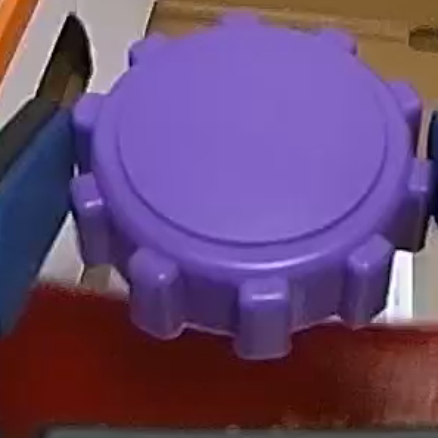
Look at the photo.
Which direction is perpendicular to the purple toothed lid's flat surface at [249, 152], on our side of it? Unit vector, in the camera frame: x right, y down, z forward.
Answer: [-0.01, -0.51, -0.86]
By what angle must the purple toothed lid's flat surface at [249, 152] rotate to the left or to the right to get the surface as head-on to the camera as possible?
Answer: Turn it to the left by 1 deg.
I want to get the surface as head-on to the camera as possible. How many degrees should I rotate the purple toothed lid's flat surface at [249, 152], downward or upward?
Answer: Turn it downward by 34 deg.
